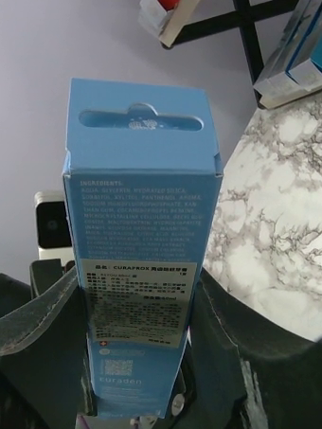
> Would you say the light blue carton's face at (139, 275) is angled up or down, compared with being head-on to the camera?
Down.
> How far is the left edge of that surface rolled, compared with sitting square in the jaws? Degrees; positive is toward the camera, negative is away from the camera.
0
